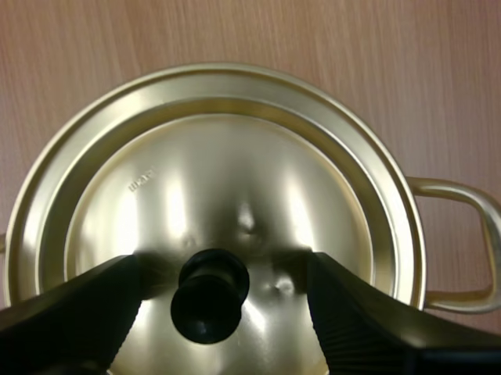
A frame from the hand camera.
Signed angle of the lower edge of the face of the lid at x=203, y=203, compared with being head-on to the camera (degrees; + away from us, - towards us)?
5
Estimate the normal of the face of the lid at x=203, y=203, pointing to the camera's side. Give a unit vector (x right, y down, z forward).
x=0.00, y=0.04, z=-1.00
